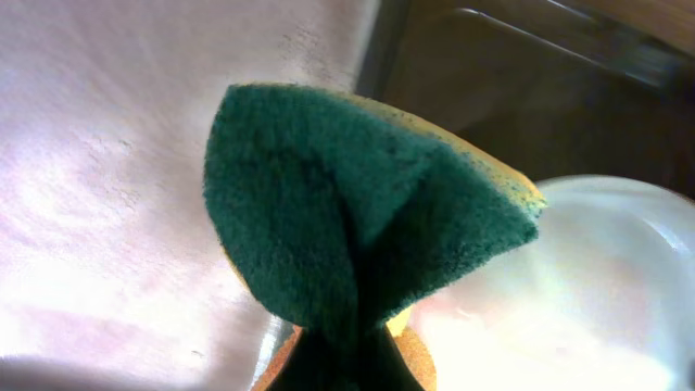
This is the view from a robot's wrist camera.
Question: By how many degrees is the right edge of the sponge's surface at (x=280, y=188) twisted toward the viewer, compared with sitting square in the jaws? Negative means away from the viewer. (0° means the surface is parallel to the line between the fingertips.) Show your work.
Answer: Normal (right, down, forward): (-0.01, -0.01, -1.00)
Line between the fingertips: (1.00, 0.01, 0.00)
Result: 0

